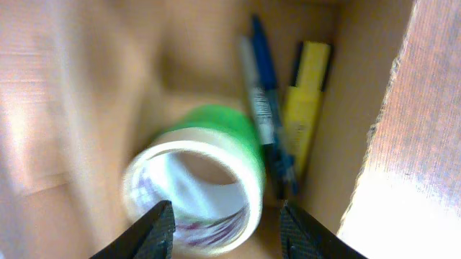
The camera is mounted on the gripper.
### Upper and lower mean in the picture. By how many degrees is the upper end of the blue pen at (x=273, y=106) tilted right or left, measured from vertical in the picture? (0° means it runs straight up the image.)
11° left

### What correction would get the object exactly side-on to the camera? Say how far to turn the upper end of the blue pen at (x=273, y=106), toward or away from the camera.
Turn it 4° away from the camera

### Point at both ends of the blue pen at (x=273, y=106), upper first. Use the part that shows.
(x=255, y=14) and (x=291, y=195)

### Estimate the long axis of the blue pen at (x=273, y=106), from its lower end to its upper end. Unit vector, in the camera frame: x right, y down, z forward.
x=-0.22, y=-0.97, z=-0.11

